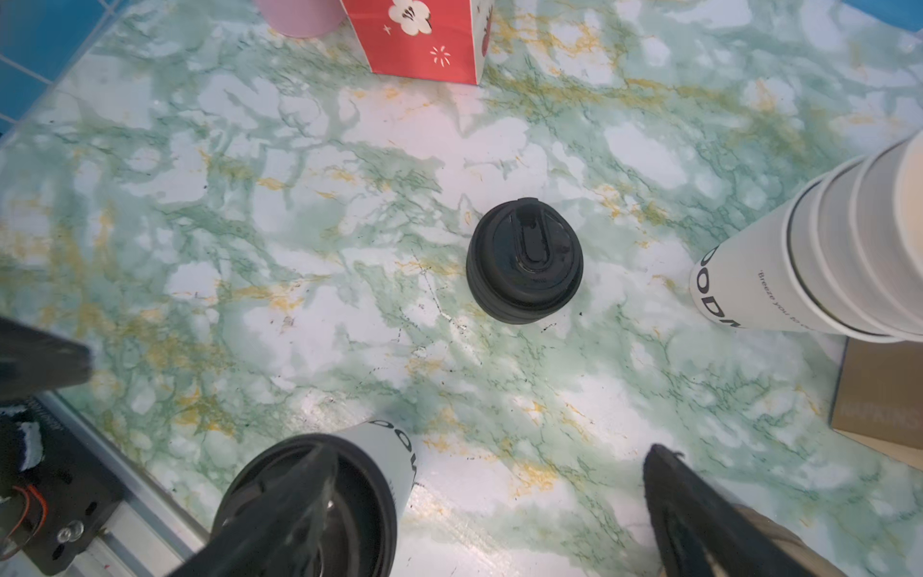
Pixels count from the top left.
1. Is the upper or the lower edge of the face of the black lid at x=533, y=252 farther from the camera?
The upper edge.
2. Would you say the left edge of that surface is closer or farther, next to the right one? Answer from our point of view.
Closer.
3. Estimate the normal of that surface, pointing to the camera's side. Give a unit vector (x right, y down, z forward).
x=0.11, y=-0.28, z=-0.95
